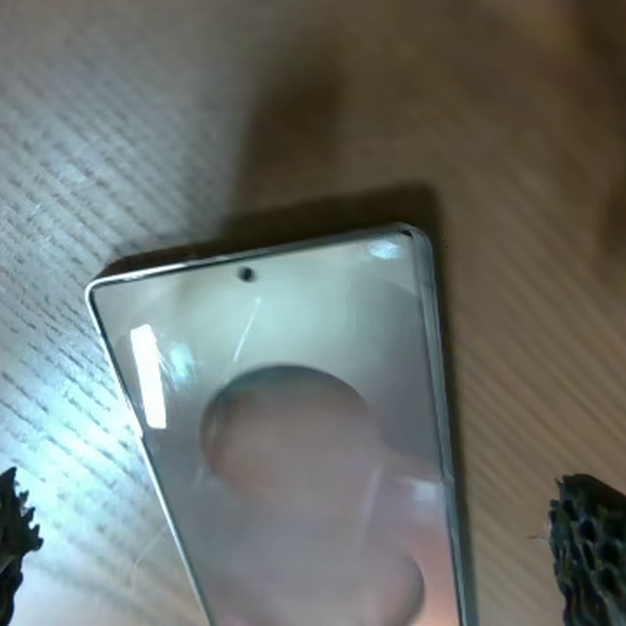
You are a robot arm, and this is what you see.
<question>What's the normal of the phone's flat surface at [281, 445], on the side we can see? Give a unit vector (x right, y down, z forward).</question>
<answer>x=0.06, y=0.47, z=-0.88</answer>
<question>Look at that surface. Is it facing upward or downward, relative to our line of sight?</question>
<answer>Downward.</answer>
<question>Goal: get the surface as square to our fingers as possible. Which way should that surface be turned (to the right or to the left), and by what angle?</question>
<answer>0 deg.</answer>
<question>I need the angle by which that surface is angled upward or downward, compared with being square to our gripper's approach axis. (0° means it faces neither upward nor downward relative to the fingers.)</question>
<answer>2 deg downward.</answer>
